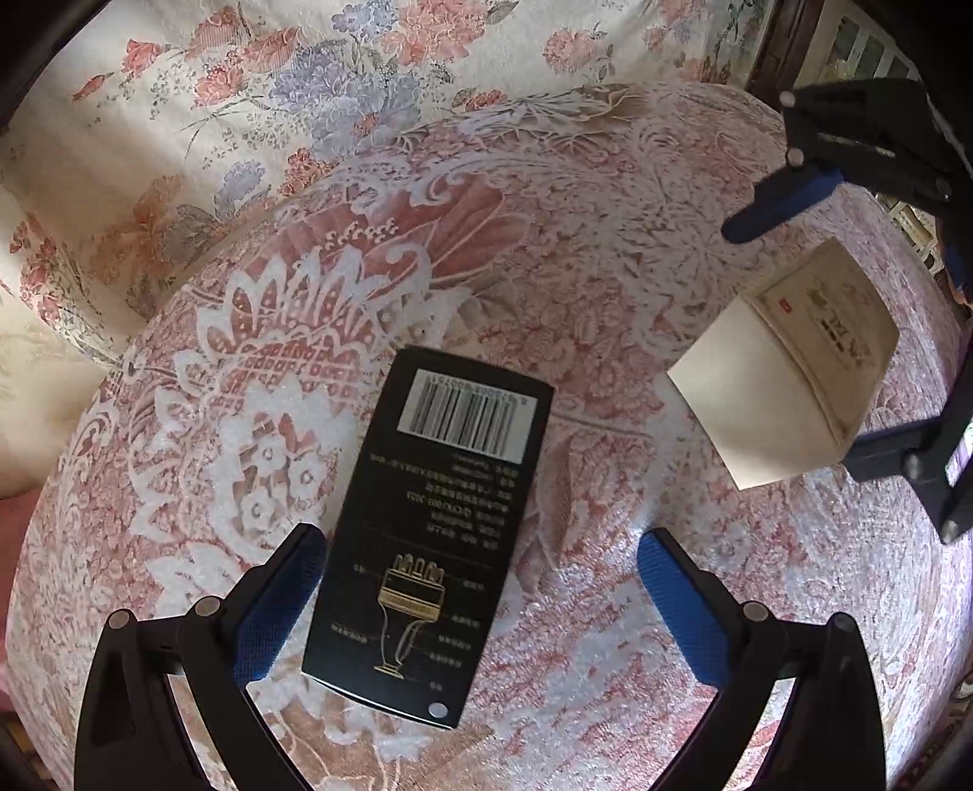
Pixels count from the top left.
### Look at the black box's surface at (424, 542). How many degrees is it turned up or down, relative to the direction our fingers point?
up by 31°

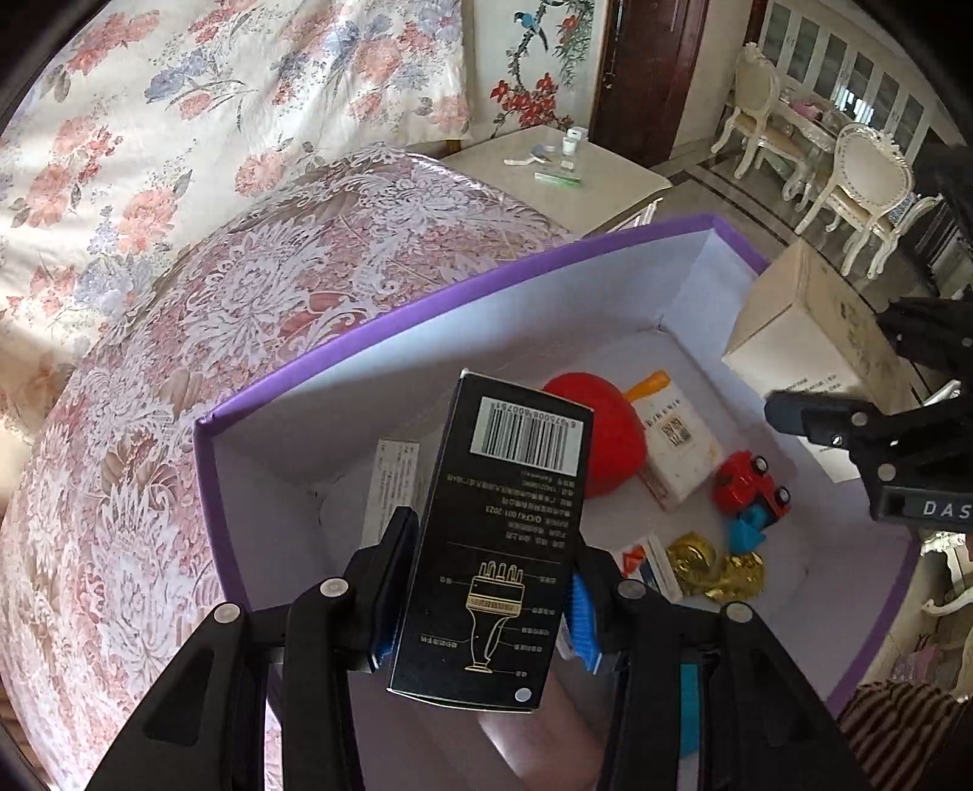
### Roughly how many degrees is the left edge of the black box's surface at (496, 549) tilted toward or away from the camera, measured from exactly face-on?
toward by 8°

